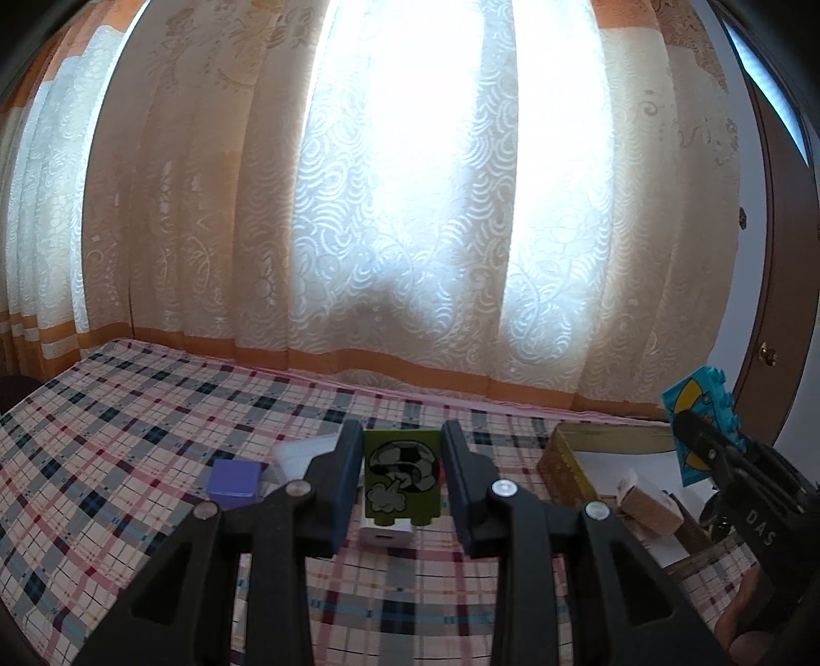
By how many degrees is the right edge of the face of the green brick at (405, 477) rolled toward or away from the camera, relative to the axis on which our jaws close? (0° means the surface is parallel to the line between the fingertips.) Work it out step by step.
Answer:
Normal (right, down, forward): [0.02, -0.03, -1.00]
Line between the fingertips: [1.00, 0.01, 0.04]
Result: Toward the camera by 1 degree.
